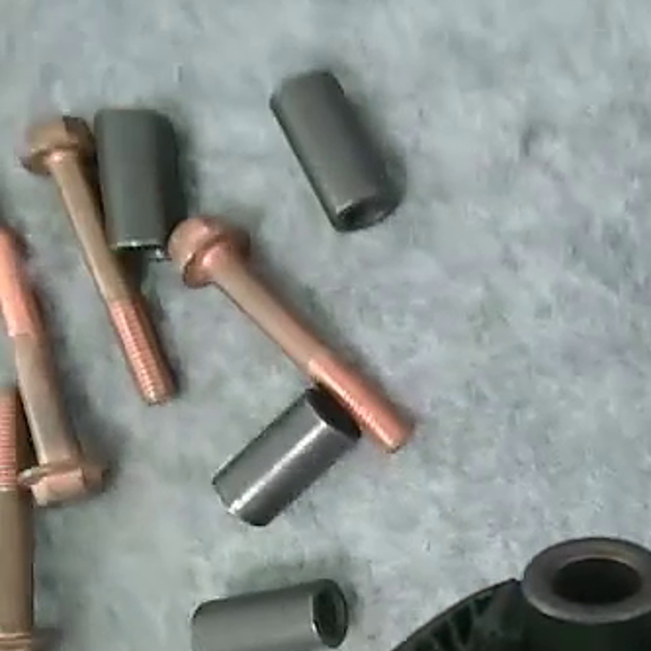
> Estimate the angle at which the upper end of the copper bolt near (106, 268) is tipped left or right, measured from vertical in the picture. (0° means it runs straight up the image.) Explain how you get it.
Ends: upper (45, 120); lower (164, 401)
Result: left by 23 deg
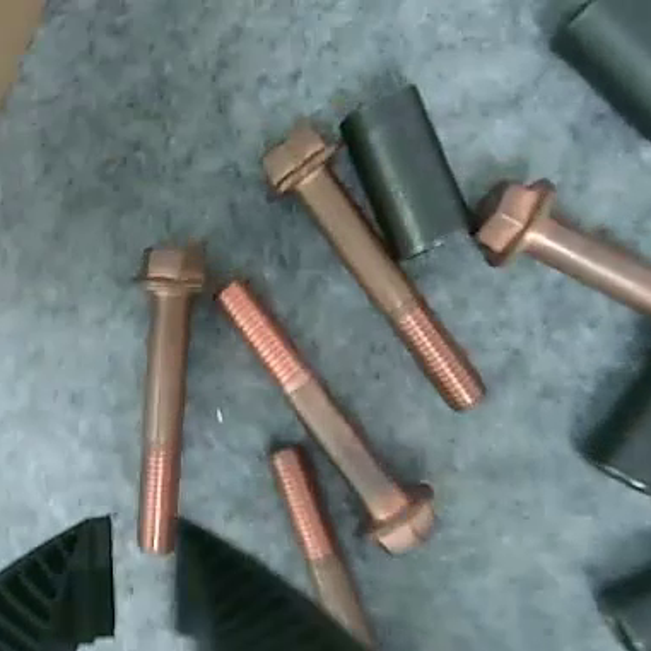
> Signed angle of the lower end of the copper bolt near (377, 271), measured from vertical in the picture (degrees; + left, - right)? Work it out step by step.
Ends: lower (474, 405); upper (281, 138)
Result: -36
